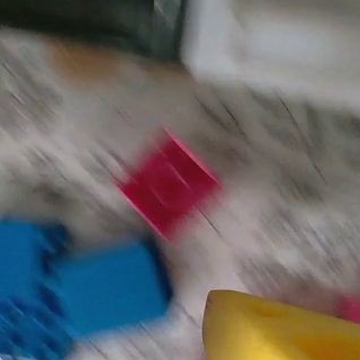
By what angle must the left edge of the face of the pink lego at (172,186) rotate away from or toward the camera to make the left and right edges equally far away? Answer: Turn it toward the camera by 6 degrees.
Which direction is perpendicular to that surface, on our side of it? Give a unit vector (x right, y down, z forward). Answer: [-0.10, -0.04, -0.99]
